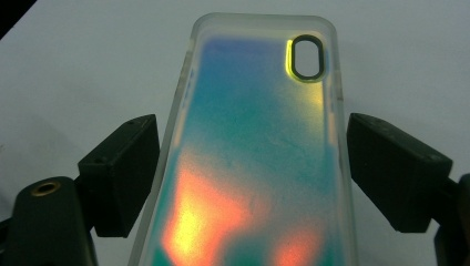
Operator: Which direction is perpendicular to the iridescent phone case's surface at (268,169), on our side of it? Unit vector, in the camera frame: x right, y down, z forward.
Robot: [-0.10, -0.48, -0.87]
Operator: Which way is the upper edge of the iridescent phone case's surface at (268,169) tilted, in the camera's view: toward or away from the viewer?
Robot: away
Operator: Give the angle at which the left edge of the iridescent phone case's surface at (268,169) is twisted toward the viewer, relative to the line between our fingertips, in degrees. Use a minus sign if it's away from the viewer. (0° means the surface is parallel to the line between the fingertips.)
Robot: -6
